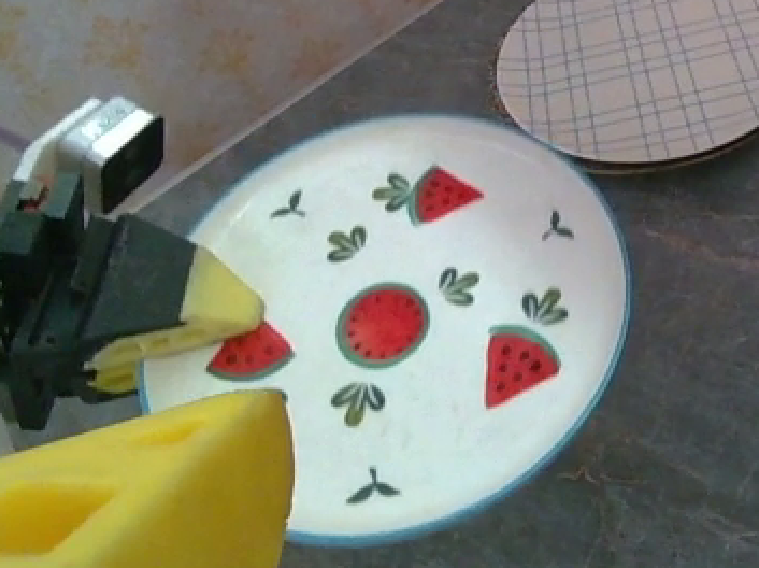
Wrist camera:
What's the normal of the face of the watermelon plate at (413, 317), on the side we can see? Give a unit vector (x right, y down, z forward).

[-0.25, -0.53, -0.81]

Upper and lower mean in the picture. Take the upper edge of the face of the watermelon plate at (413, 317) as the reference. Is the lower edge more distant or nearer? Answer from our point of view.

nearer

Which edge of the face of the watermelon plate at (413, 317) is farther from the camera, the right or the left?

left

